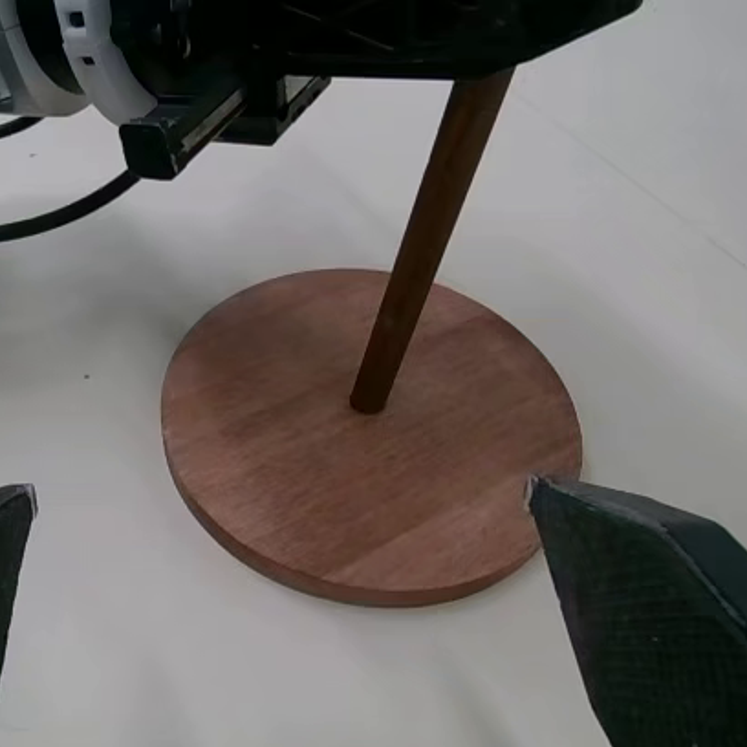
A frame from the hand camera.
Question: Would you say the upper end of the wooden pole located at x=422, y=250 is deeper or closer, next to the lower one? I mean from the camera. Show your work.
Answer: Ends: upper x=489, y=62; lower x=364, y=413
Axis, lower to upper (right, down, forward): x=0.23, y=-0.67, z=-0.71
Result: closer

